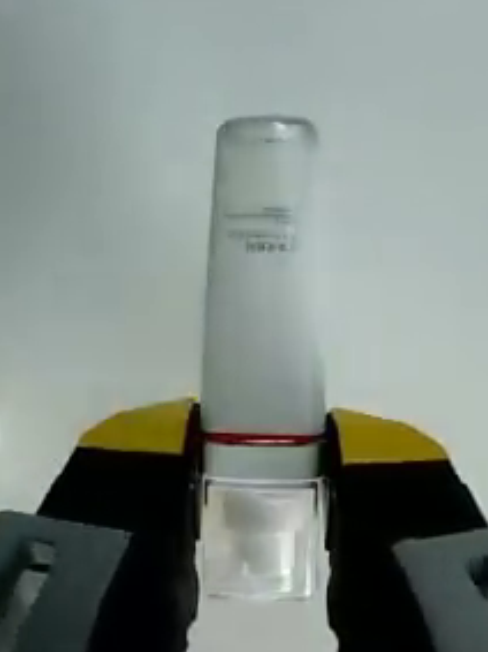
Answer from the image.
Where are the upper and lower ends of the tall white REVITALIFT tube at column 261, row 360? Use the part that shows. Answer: column 261, row 118 and column 262, row 598
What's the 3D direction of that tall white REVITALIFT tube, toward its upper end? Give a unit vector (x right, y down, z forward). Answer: [0.01, -0.99, 0.16]
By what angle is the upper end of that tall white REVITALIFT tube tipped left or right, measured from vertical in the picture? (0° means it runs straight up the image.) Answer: 0°
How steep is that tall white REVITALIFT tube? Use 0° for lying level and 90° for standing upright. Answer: 5°
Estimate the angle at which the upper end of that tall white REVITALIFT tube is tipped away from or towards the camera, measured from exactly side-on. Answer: 7° away from the camera
